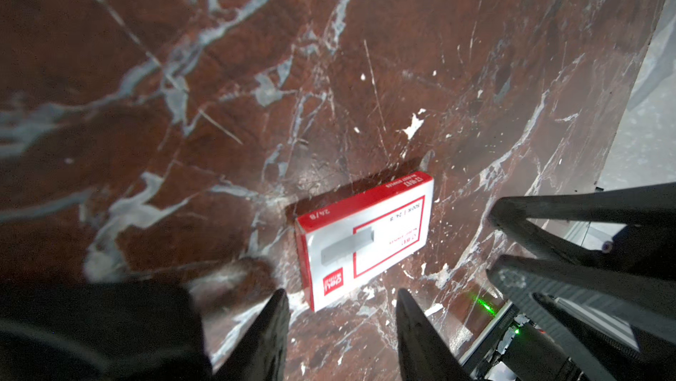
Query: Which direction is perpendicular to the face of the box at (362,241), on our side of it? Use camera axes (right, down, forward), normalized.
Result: [0.49, 0.40, -0.78]
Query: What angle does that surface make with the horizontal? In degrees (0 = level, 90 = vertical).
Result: 2°
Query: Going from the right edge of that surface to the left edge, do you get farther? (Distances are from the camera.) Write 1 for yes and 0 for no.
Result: 0
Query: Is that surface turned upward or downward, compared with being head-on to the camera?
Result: down
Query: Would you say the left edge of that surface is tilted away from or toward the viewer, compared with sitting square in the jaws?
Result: toward
